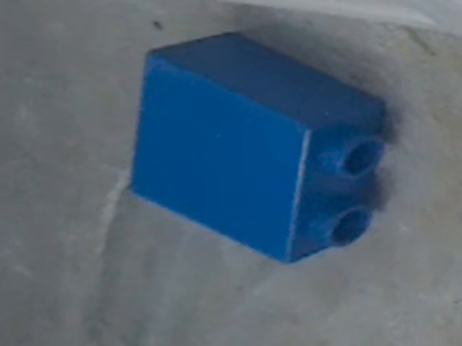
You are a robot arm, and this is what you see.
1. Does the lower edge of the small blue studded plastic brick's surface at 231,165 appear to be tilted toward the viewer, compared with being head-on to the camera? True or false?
false
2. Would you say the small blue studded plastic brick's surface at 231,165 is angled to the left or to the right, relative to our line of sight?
left
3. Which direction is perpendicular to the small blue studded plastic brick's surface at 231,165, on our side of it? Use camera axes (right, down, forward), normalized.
(-0.77, 0.30, -0.57)
